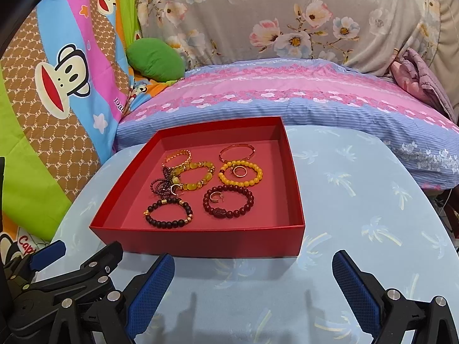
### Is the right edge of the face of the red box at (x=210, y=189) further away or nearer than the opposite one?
nearer

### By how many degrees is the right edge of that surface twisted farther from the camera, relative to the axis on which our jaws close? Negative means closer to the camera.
-5

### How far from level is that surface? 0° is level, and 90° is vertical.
0°

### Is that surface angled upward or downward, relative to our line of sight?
up

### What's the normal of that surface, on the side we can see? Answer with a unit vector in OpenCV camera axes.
[-0.16, -0.79, -0.59]

